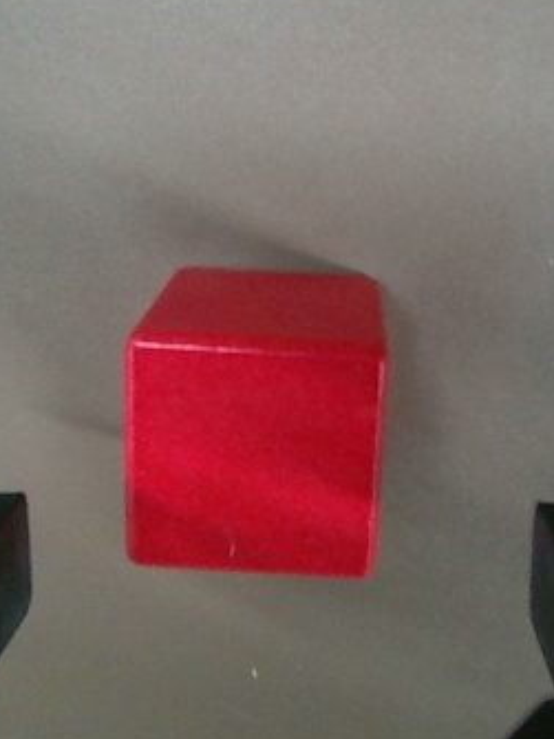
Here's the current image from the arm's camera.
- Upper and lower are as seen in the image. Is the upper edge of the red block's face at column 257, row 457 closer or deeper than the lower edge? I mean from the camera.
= closer
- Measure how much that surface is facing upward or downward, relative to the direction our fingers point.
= downward by 6°
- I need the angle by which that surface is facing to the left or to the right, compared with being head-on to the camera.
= to the left by 7°
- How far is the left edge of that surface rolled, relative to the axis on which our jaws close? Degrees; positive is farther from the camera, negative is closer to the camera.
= 1
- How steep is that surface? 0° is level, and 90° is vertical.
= 1°
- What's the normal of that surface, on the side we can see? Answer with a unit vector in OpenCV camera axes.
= (-0.08, 0.34, -0.94)
